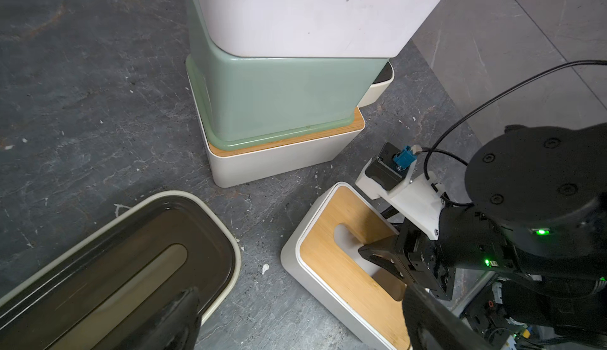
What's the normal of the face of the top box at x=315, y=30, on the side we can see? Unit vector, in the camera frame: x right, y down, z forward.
[0.37, 0.87, -0.33]

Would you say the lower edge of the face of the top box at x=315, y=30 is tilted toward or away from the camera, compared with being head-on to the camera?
away

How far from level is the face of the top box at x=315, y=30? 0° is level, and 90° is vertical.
87 deg

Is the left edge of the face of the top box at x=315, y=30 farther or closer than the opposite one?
closer

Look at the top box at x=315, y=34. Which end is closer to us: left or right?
left

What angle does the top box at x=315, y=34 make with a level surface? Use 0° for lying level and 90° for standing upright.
2 deg

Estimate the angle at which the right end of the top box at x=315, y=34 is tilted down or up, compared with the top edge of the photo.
1 deg down

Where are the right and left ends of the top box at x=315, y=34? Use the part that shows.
x=429, y=36 and x=204, y=31

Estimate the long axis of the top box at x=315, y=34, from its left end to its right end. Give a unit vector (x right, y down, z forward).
[0.89, -0.22, 0.40]

